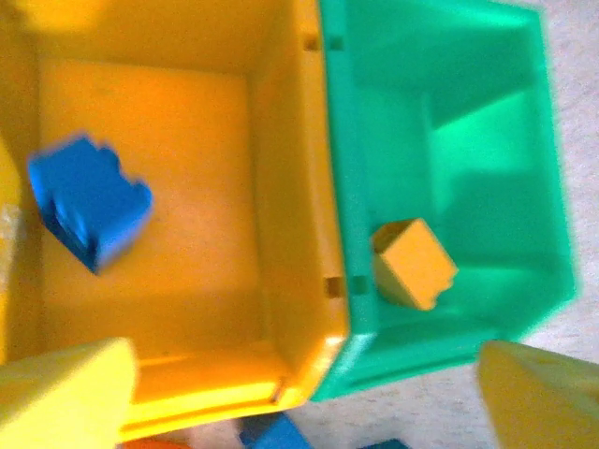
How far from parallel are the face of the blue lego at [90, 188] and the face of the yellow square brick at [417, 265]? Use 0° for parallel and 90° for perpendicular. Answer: 8 deg.
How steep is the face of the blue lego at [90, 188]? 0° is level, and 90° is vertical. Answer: 8 deg.
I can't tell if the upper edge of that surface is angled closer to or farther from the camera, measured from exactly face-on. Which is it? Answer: Farther.
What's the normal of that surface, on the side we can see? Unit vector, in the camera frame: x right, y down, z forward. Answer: (0.36, -0.22, -0.91)
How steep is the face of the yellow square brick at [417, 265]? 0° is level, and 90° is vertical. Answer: 1 deg.
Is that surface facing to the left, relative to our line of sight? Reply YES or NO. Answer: NO
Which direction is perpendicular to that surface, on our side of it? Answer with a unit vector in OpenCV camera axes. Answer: (0.35, -0.09, -0.93)
